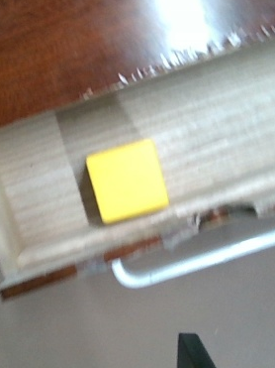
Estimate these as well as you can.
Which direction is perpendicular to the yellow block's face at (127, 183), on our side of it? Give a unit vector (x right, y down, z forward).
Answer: (0.05, 0.05, -1.00)
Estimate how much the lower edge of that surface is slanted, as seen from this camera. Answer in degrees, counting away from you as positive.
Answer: 3
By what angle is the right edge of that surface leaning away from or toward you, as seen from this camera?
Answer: 2° away
